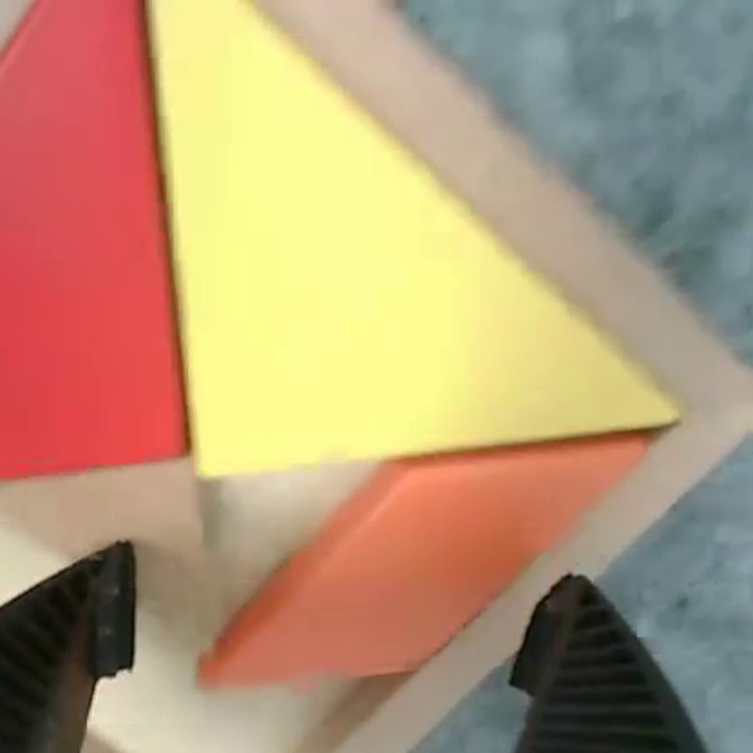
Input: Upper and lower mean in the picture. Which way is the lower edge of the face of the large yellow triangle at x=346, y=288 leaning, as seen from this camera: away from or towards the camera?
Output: away from the camera
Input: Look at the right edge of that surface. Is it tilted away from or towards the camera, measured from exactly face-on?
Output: away from the camera
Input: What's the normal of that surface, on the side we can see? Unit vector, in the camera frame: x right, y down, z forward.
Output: [0.25, 0.30, -0.92]
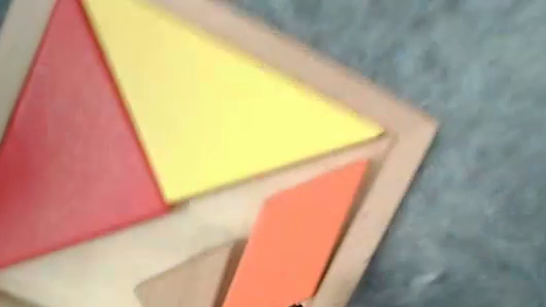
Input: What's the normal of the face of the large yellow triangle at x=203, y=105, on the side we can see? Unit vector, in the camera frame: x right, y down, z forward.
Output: [-0.04, -0.02, -1.00]
